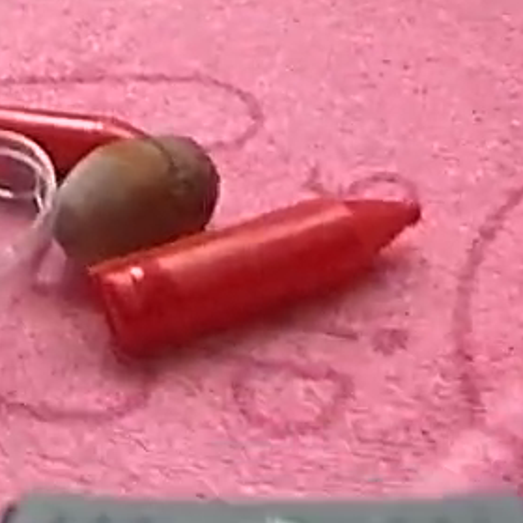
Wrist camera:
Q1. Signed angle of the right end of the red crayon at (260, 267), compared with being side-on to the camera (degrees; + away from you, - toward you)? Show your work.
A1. Ends: right (420, 210); left (99, 319)
Axis, left to right (right, down, forward): x=0.90, y=-0.31, z=0.32
Result: 19

